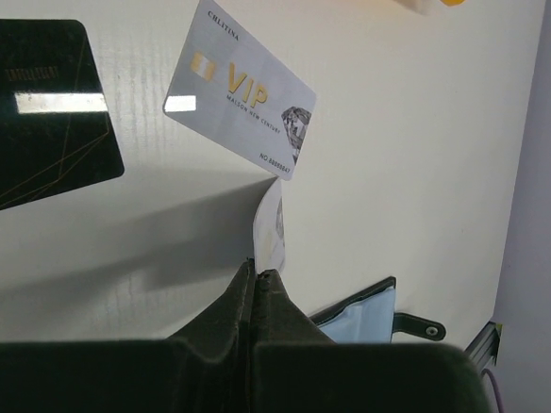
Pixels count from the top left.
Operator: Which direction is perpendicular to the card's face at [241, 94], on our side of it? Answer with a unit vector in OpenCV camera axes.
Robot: [0.71, 0.14, -0.69]
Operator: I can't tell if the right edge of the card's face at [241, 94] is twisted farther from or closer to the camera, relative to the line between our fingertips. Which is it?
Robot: farther
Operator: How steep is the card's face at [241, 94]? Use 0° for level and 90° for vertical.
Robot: 0 degrees
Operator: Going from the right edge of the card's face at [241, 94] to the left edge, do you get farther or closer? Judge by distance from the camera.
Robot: closer
